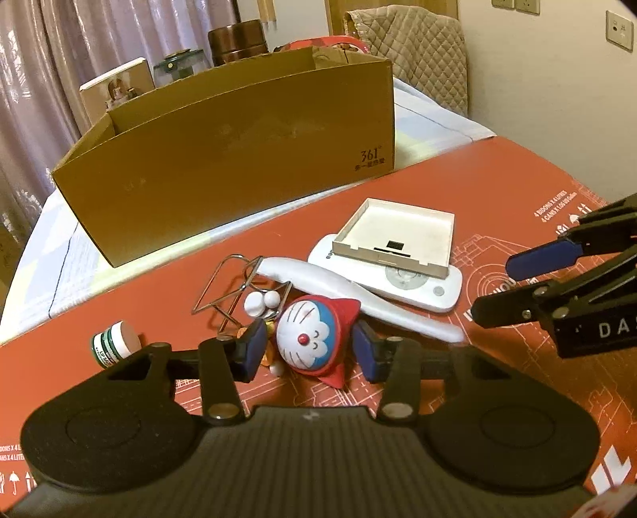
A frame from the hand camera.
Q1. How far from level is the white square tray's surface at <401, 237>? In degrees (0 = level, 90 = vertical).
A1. 13 degrees

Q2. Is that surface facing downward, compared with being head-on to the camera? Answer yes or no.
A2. no

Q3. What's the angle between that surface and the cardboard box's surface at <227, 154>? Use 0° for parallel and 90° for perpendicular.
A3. 76 degrees

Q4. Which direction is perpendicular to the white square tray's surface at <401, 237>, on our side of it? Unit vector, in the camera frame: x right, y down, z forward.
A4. x=-0.13, y=-0.82, z=-0.56

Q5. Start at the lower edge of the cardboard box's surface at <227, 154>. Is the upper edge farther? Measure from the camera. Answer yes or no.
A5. no

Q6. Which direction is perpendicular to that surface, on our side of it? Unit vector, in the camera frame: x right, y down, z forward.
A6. x=0.36, y=0.67, z=-0.65

